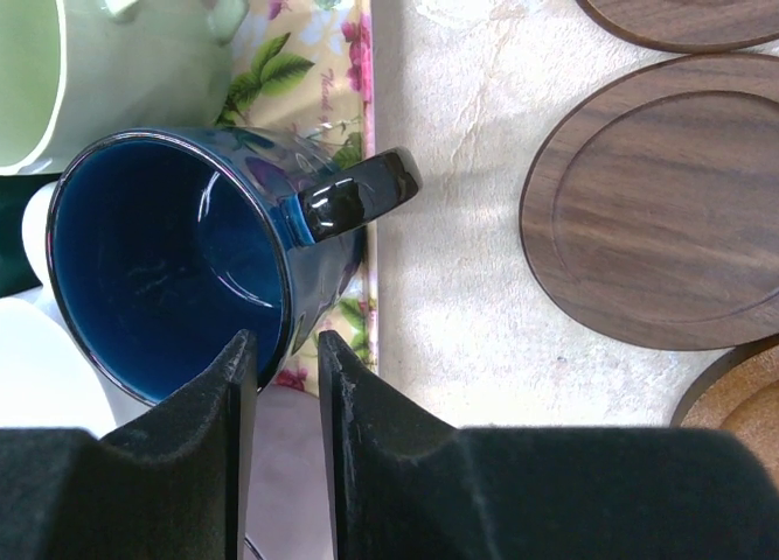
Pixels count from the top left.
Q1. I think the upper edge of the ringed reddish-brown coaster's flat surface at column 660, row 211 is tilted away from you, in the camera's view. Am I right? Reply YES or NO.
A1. NO

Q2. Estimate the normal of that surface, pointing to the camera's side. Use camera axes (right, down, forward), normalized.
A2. (-0.33, 0.28, -0.90)

